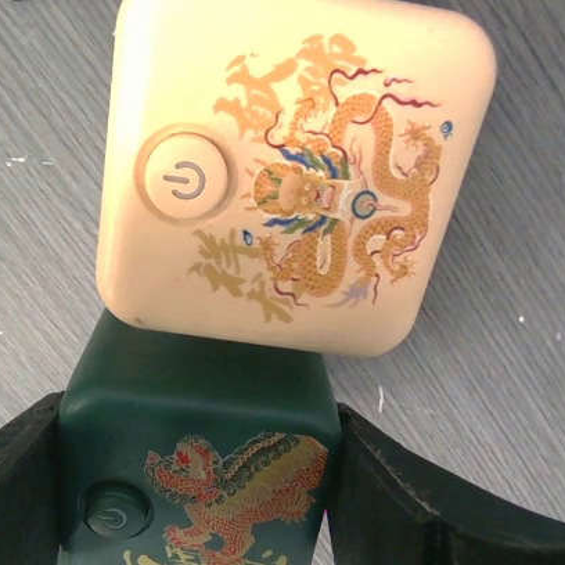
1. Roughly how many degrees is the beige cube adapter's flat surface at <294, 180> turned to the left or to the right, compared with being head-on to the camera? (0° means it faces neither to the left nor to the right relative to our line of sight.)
right by 6°
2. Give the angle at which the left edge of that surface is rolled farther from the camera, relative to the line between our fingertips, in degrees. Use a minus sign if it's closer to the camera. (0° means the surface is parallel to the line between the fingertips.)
2
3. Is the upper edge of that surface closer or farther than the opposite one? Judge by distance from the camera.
closer
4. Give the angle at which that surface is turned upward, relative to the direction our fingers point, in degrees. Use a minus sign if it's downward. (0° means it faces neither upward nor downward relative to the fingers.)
27
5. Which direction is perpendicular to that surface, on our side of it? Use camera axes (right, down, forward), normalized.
(0.08, 0.30, -0.95)
